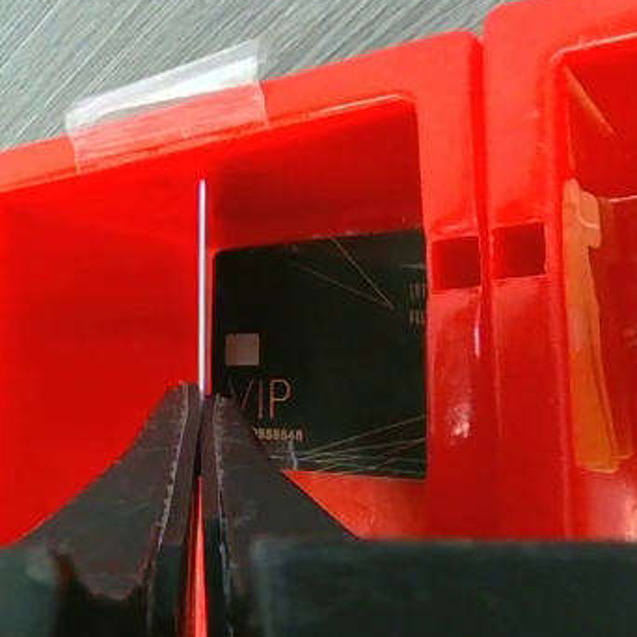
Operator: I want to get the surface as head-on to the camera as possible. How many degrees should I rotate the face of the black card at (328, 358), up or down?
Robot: Turn it down by 1°.
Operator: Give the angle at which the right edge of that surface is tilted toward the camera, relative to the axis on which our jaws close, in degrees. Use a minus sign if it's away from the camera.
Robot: 36
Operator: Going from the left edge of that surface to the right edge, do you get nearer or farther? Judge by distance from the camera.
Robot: Nearer.
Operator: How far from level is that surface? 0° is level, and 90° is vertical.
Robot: 2°.
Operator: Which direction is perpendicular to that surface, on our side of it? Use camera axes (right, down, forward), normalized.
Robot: (-0.47, -0.06, -0.88)
